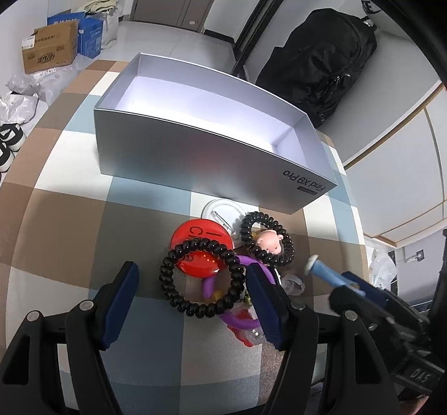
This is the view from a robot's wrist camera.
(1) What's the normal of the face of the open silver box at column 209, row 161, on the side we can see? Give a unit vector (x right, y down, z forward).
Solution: [0.01, 0.88, -0.47]
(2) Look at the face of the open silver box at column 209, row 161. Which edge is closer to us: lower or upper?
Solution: upper
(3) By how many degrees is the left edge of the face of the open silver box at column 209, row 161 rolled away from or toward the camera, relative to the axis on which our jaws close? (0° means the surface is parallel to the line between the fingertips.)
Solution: away by 4°
